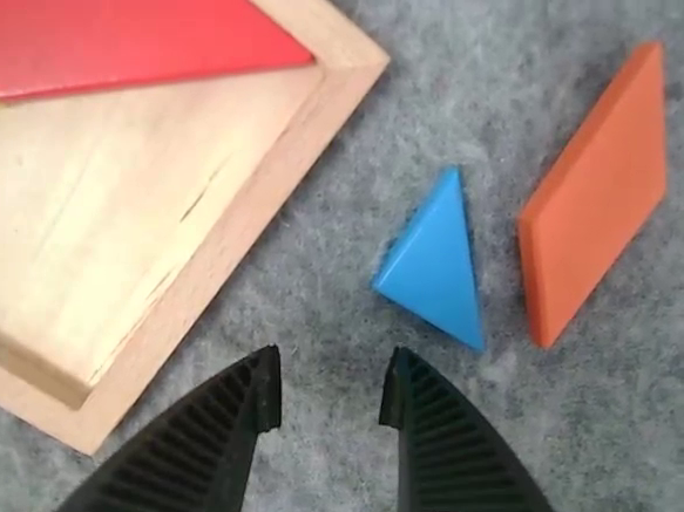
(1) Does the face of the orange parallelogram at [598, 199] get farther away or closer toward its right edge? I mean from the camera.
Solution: farther away
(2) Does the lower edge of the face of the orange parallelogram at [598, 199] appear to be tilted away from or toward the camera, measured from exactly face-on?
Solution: away
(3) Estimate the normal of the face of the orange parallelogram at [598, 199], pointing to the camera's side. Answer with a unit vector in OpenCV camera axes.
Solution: [0.17, 0.23, -0.96]
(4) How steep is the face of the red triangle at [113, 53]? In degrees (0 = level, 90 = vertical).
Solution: 1°
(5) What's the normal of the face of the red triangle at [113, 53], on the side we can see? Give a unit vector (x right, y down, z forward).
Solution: [0.12, 0.23, -0.97]
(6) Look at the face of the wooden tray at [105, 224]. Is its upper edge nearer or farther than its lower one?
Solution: nearer
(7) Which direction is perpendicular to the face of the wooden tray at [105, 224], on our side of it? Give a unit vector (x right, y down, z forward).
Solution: [0.11, 0.23, -0.97]
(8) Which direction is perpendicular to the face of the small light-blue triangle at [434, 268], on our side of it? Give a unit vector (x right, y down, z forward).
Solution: [0.09, 0.23, -0.97]
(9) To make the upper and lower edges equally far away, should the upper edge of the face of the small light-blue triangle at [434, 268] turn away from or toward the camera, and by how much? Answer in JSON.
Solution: {"turn": "away", "degrees": 15}
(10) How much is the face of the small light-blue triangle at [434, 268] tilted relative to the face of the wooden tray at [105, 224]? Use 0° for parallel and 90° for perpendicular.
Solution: 1°
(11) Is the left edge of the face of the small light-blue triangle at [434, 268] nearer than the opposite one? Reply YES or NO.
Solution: YES
